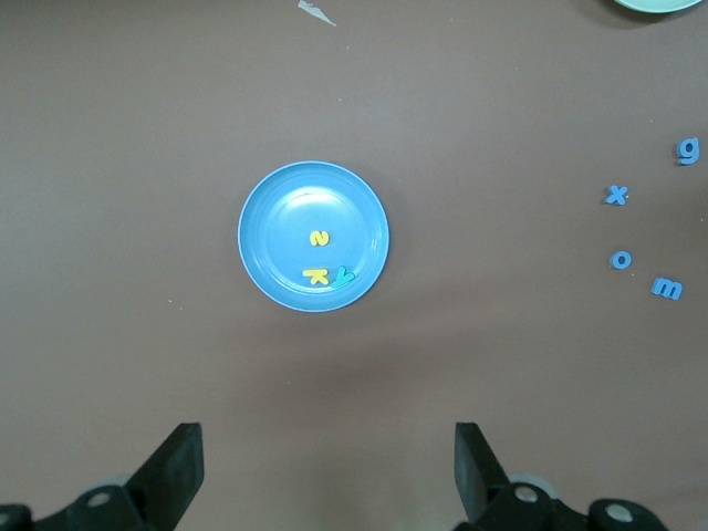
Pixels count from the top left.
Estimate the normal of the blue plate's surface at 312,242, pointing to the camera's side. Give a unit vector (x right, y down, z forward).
[-0.02, 0.11, -0.99]

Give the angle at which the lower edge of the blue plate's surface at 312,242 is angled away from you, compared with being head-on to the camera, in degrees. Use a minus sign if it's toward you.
4

